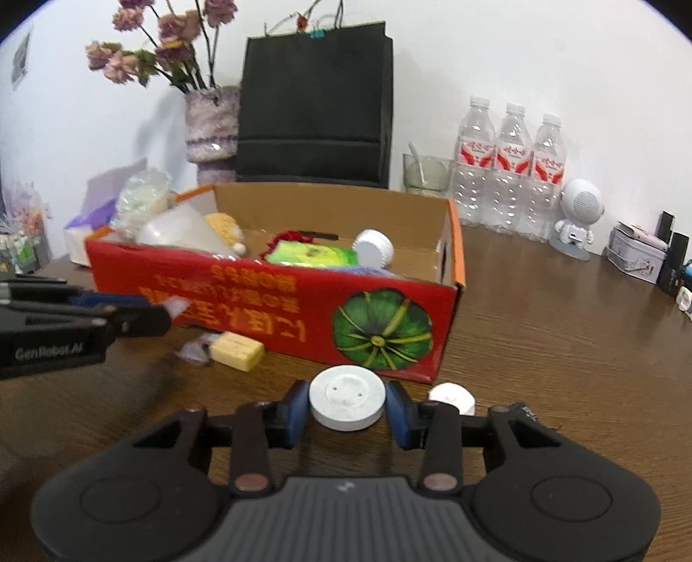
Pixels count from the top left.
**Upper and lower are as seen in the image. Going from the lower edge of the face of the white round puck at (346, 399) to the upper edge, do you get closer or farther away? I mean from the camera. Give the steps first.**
Normal (right, down, forward): [0.01, -0.85, -0.52]
Result: farther away

